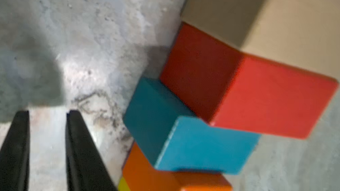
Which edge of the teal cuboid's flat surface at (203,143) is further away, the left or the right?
the right edge

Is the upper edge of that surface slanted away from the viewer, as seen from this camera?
no

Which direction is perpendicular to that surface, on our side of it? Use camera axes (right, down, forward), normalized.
x=0.57, y=0.57, z=-0.59

